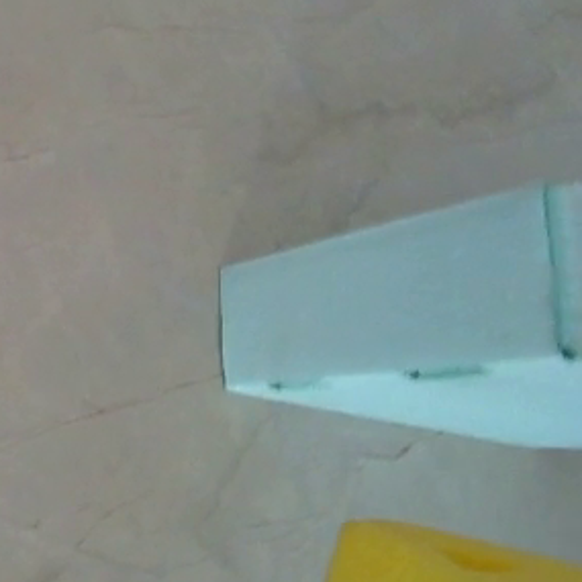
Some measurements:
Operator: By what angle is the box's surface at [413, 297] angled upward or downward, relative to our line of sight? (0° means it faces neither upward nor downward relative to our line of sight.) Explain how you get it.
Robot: Normal (right, down, forward): [-0.68, -0.12, -0.73]
Result: up by 8 degrees
